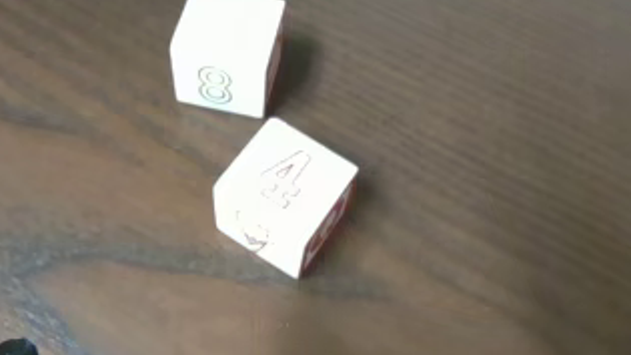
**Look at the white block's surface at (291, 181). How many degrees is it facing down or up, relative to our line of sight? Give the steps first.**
Normal (right, down, forward): [0.10, -0.44, -0.89]
Result: 26° up

